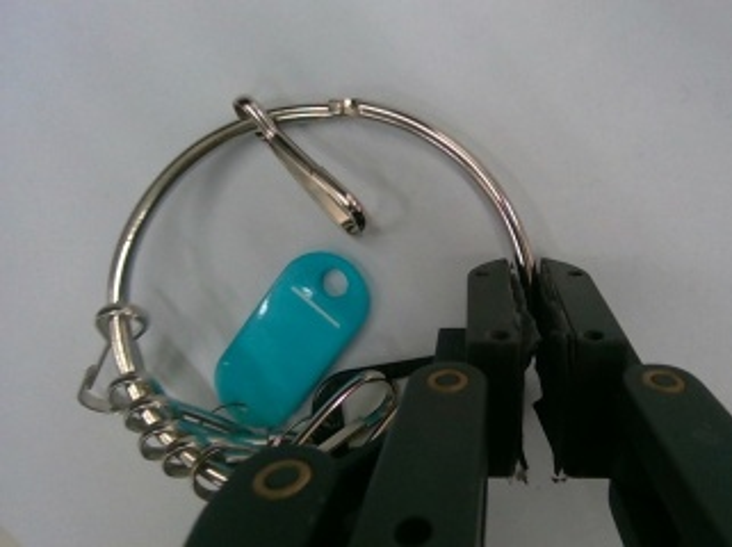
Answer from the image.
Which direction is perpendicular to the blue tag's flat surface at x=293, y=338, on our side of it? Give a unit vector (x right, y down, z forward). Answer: (-0.26, 0.07, -0.96)
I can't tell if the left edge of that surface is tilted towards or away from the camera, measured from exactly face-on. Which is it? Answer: away
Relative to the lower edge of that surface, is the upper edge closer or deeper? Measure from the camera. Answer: closer
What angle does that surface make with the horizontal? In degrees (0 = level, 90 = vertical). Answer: 6 degrees
